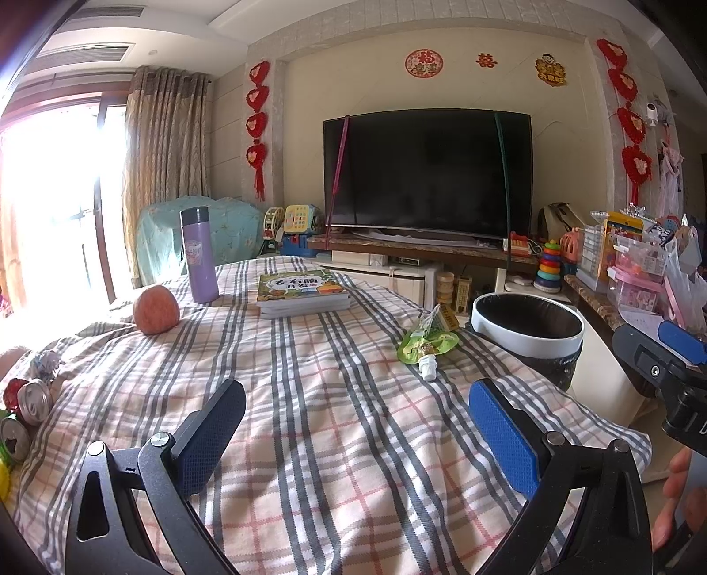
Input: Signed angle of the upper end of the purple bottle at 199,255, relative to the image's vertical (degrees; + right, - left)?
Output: -9
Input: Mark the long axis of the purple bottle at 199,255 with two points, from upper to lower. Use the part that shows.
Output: 193,207 and 208,303
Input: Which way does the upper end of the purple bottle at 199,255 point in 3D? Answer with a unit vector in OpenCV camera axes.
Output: [-0.09, -0.96, -0.26]
